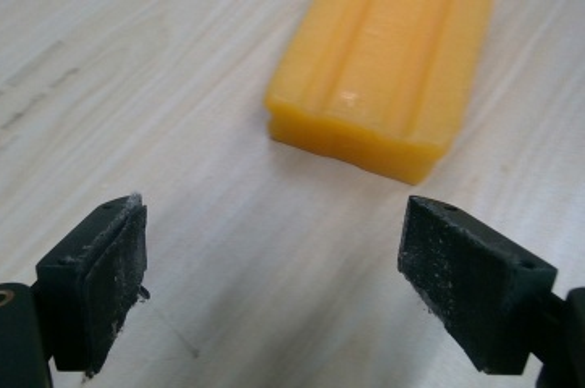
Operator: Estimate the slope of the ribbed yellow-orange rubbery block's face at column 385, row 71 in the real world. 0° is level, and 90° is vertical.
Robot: 0°
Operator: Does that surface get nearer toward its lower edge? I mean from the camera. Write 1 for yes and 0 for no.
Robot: 1
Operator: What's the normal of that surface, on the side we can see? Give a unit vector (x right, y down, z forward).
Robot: x=0.02, y=-0.40, z=-0.92
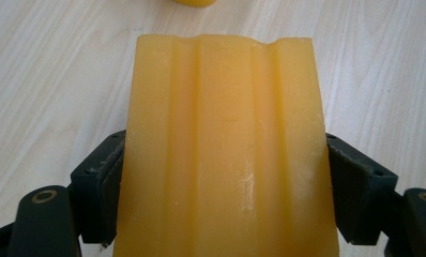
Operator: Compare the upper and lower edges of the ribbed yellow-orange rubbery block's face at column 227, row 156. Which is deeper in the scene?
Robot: upper
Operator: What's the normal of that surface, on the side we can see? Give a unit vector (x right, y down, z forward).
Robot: x=0.05, y=-0.26, z=-0.97
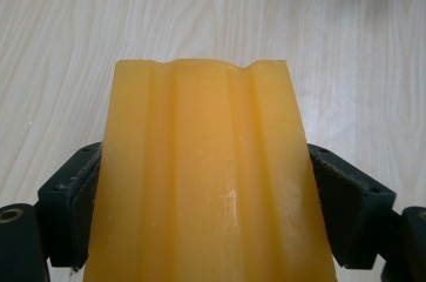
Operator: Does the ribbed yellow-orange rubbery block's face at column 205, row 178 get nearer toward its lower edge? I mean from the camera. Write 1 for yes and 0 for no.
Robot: 1
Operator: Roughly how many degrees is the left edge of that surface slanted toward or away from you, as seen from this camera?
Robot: toward by 5°
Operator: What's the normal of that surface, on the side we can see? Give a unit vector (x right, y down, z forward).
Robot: x=0.11, y=-0.36, z=-0.93
